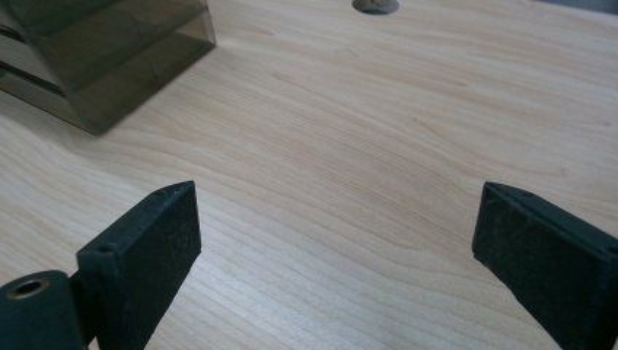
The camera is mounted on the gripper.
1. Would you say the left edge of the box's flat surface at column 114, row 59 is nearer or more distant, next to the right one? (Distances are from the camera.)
nearer
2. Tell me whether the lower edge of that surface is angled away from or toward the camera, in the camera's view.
away
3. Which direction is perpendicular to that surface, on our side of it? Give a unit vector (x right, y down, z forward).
x=0.89, y=0.35, z=-0.30
